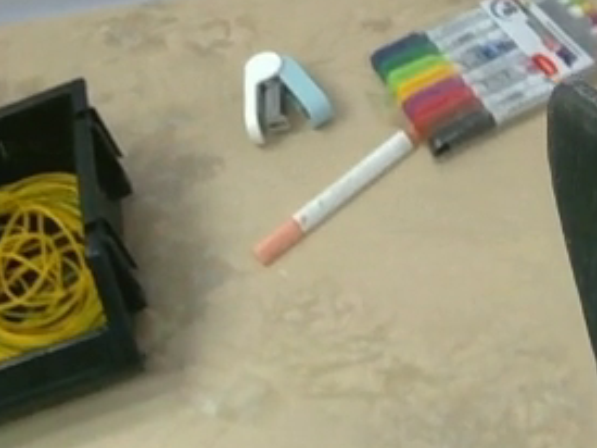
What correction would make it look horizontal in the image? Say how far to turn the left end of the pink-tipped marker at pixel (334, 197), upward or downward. turn it 39 degrees upward
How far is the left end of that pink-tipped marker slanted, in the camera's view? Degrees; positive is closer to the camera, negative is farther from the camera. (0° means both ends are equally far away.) 13
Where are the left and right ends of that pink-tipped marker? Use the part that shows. (256, 259) and (410, 135)
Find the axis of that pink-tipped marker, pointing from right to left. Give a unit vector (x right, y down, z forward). (-0.77, 0.61, -0.18)
